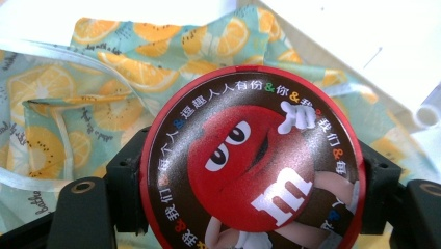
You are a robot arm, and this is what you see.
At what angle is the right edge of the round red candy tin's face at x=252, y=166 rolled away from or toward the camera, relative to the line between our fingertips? Toward the camera by 2°
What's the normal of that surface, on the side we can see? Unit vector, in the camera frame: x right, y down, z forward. x=-0.04, y=-0.11, z=-0.99
